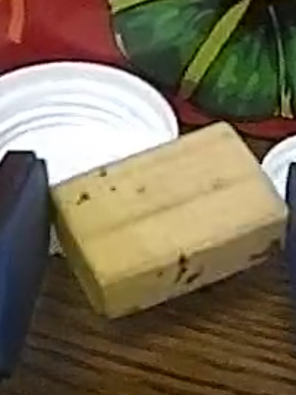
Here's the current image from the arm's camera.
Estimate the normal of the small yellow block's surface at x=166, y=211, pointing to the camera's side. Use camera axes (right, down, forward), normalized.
[-0.06, -0.59, -0.80]
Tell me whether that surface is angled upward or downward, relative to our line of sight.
Upward.
